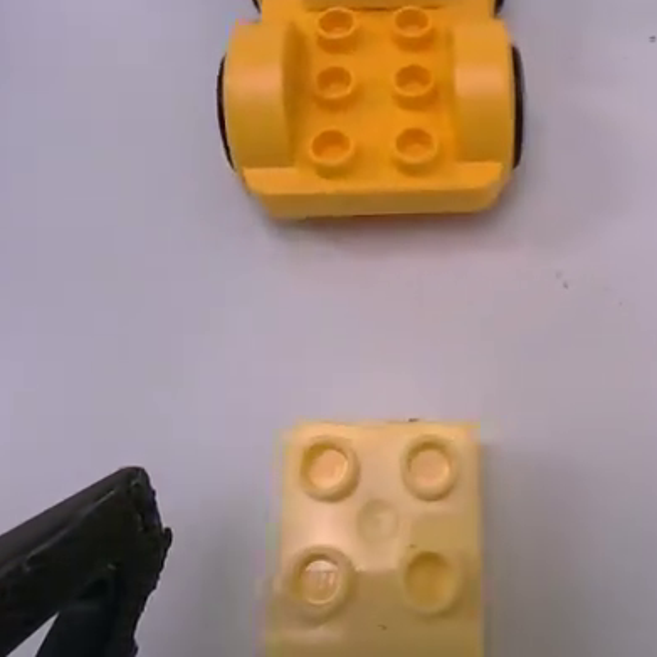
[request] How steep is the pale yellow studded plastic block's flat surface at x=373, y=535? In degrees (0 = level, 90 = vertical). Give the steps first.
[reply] Normal (right, down, forward): (-0.10, -0.29, -0.95)
Up: (-0.16, -0.34, -0.93)
Result: 5 deg
